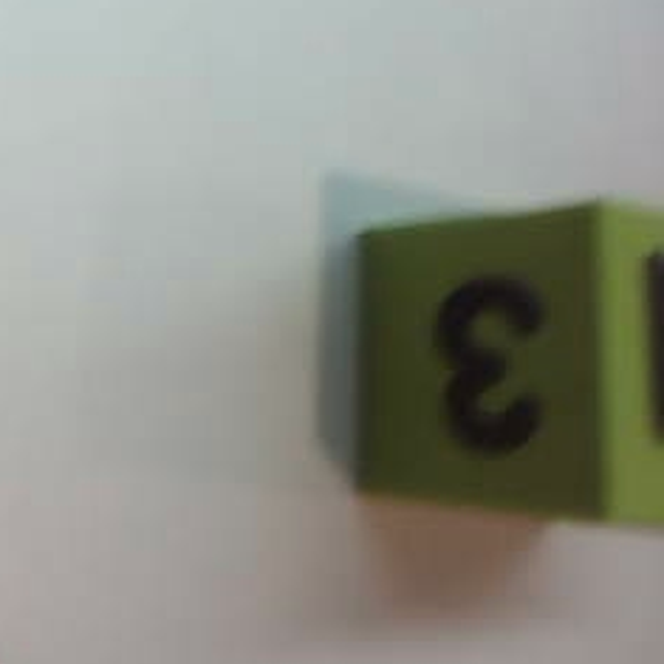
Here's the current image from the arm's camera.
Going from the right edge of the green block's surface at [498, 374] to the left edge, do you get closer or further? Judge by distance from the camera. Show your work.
Normal (right, down, forward): x=-0.71, y=-0.14, z=-0.69
Result: further
